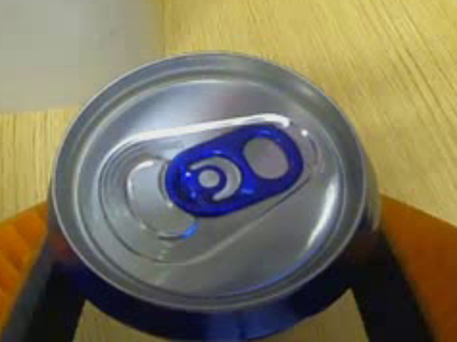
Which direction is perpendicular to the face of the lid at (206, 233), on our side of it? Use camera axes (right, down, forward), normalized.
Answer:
x=-0.01, y=-0.14, z=-0.99
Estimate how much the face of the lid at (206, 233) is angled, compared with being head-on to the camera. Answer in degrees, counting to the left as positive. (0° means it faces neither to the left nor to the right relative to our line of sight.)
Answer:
2
